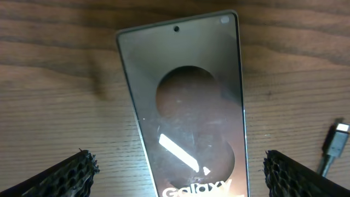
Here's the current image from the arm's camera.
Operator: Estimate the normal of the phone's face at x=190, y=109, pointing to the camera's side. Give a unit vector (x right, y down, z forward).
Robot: (0.06, 0.28, -0.96)
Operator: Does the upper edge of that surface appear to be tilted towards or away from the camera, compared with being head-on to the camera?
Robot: towards
